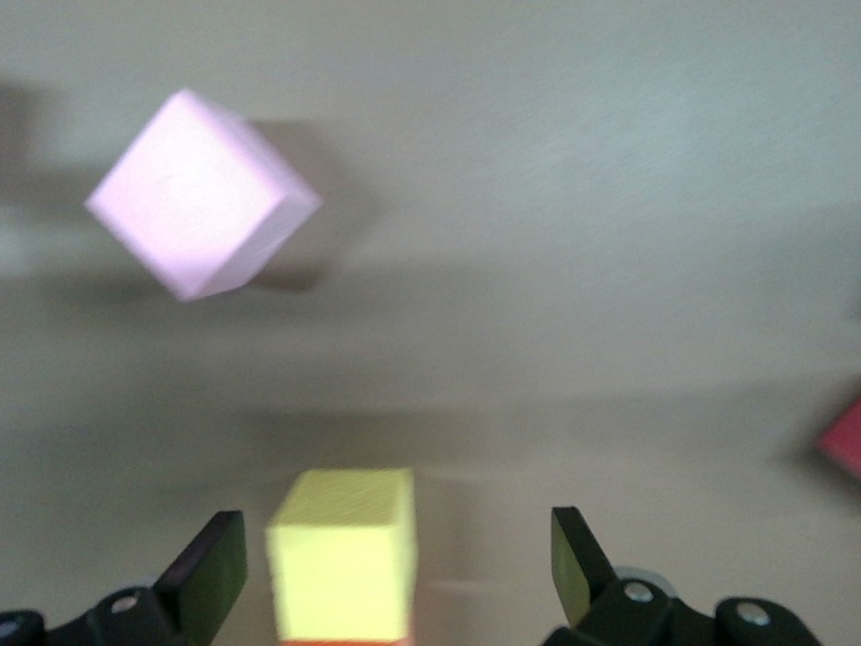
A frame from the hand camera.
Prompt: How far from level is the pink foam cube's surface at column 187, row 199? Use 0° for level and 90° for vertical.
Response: 1 degree

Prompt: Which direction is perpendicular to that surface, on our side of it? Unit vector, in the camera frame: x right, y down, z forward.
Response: (-0.06, 0.18, -0.98)

